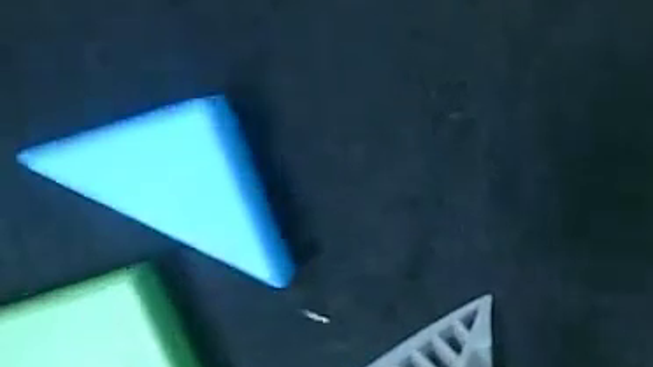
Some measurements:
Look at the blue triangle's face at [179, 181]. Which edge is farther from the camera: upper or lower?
lower
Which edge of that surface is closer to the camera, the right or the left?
right
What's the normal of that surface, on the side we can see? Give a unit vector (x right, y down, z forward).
x=-0.25, y=0.22, z=-0.94
